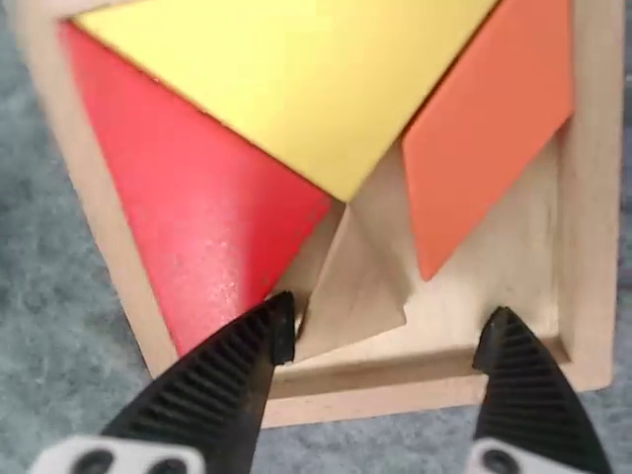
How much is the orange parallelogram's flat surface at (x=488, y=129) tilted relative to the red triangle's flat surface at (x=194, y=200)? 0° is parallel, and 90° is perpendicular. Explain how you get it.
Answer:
Normal (right, down, forward): x=-0.06, y=0.36, z=-0.93
Other normal: x=-0.12, y=0.33, z=-0.94
Result: 4 degrees
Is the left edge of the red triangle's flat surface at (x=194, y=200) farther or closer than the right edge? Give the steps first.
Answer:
Normal (right, down, forward): x=-0.12, y=0.33, z=-0.94
Result: farther
